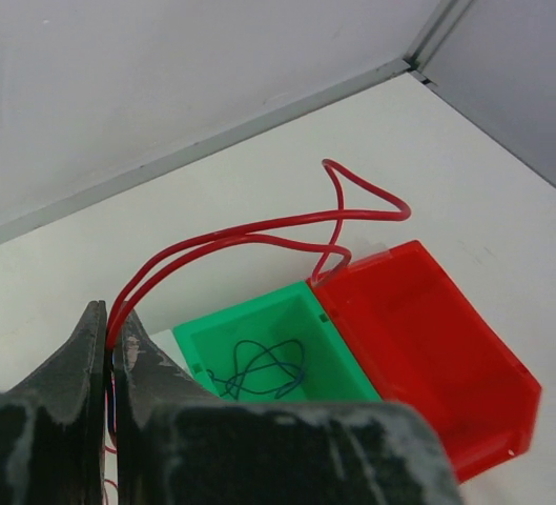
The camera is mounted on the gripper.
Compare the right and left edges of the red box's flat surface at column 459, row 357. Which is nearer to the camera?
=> The right edge.
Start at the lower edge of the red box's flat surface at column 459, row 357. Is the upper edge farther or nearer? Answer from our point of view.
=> Nearer.
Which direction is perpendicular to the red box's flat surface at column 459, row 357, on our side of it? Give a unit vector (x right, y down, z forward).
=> (-0.74, 0.25, -0.63)
